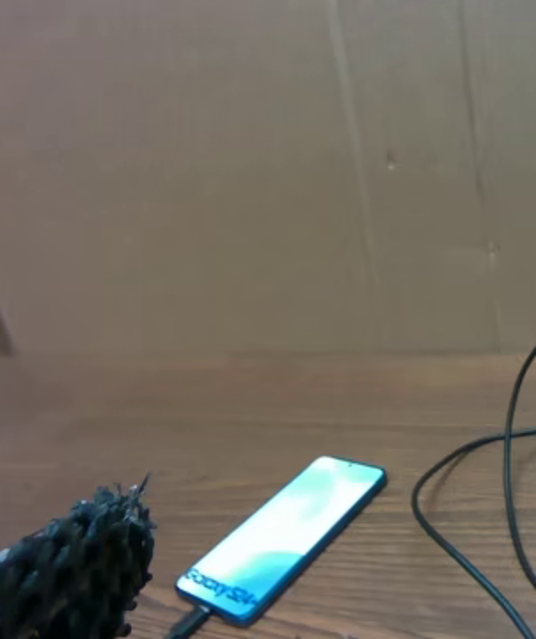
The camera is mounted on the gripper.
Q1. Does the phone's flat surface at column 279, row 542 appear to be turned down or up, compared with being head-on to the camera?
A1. Up

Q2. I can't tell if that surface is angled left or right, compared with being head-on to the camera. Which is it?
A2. Left

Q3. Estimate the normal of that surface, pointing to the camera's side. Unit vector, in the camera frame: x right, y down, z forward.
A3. [-0.26, -0.92, -0.29]

